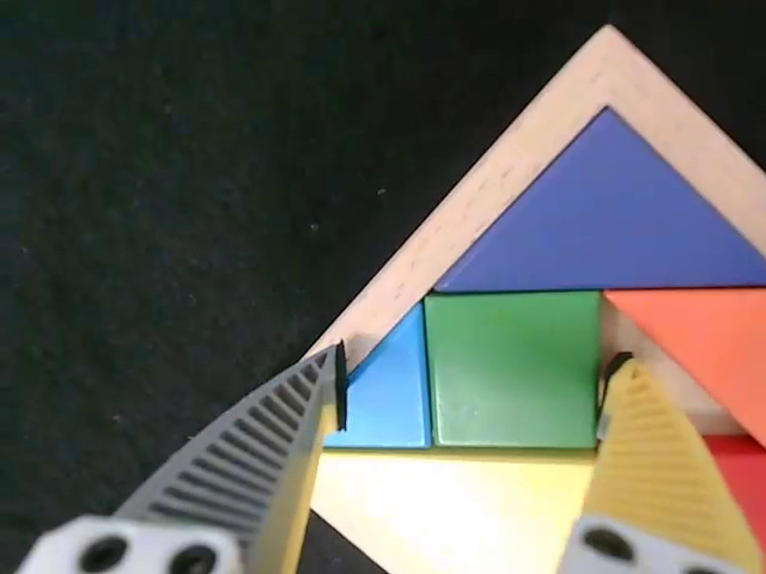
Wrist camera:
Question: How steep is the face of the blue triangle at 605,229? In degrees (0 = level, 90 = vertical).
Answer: 2°

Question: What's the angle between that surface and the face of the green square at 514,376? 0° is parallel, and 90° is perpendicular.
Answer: 1°

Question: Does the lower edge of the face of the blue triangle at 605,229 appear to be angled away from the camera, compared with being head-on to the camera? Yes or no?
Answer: yes

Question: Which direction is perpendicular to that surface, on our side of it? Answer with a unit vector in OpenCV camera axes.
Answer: (-0.15, 0.27, -0.95)

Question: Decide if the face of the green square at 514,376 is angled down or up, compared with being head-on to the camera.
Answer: down

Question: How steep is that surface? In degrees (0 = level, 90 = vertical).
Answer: 1°

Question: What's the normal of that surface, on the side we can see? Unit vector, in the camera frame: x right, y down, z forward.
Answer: (-0.14, 0.26, -0.95)

